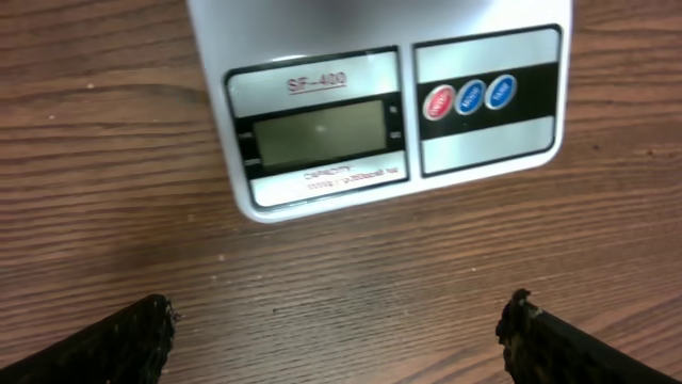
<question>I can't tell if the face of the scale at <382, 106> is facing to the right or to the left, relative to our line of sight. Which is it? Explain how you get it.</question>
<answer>Normal (right, down, forward): (0.20, 0.29, -0.94)
Result: to the right</answer>
